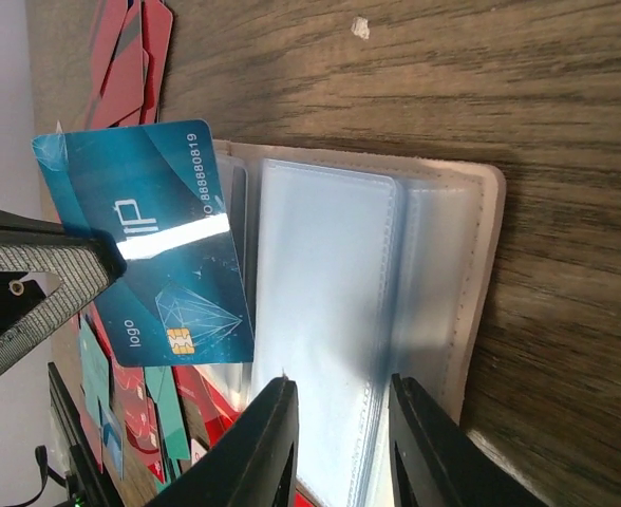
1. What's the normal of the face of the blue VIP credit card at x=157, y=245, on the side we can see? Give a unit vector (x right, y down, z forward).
[-0.07, 0.41, -0.91]
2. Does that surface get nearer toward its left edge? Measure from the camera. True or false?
False
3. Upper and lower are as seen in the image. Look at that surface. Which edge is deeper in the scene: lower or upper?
The lower edge
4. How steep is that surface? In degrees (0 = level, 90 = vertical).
48 deg
